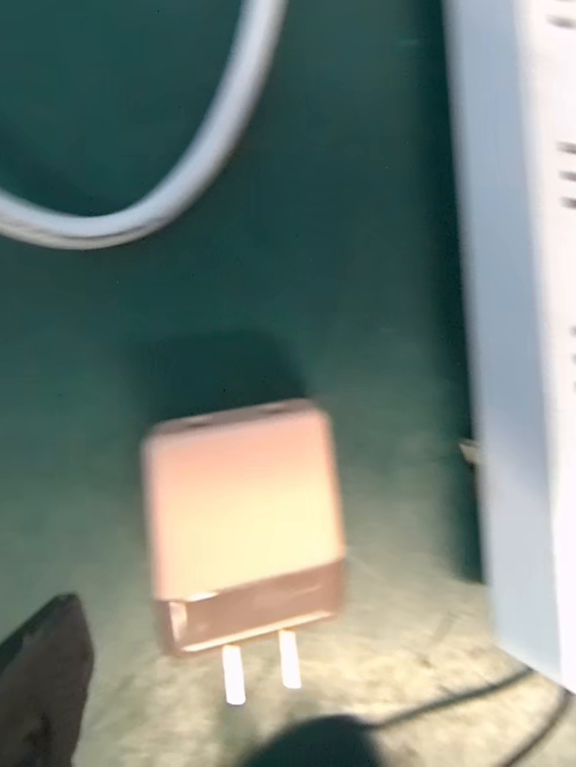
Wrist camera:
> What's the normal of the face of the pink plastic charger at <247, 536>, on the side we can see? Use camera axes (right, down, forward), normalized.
[0.14, 0.11, -0.98]
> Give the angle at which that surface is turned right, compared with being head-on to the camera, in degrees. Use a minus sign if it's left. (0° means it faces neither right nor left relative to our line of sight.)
6
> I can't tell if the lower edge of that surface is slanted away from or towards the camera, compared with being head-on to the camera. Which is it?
Away
